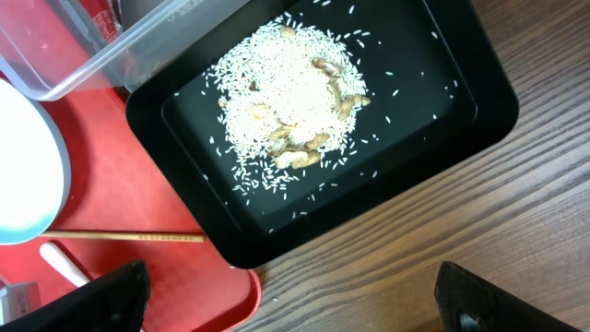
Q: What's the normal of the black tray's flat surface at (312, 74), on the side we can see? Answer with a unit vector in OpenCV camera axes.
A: x=-0.10, y=0.25, z=-0.96
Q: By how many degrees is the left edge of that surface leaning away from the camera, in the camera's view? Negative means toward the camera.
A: 2
